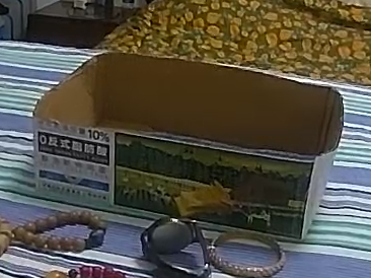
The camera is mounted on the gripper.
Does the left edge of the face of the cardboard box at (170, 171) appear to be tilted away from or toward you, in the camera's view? away
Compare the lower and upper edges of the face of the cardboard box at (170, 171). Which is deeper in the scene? lower
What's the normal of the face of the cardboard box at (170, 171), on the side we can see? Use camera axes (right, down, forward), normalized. [-0.24, 0.36, -0.90]
